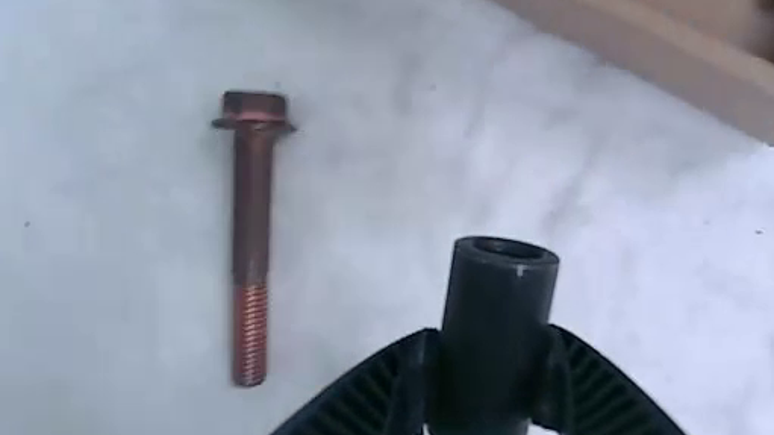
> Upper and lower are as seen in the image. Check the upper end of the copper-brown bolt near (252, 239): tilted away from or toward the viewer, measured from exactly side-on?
Toward the viewer.
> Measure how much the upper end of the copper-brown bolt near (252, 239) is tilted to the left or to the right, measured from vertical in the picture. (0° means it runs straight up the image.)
To the right by 2 degrees.
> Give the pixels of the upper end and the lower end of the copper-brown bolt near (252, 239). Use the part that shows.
(257, 91) and (246, 387)
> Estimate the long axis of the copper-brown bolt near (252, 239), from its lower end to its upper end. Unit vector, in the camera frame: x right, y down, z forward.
x=0.07, y=-0.99, z=-0.11
